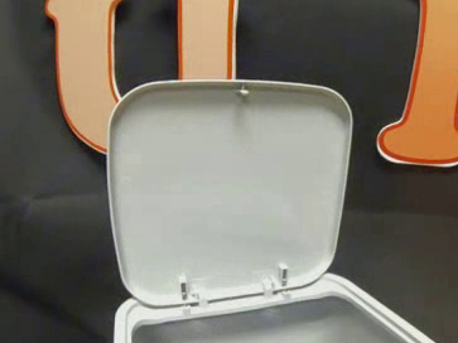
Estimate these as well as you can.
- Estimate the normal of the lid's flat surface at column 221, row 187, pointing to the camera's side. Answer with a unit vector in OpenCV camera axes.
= (0.27, 0.21, -0.94)
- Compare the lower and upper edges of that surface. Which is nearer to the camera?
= upper
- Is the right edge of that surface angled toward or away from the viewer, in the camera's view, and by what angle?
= away by 15 degrees
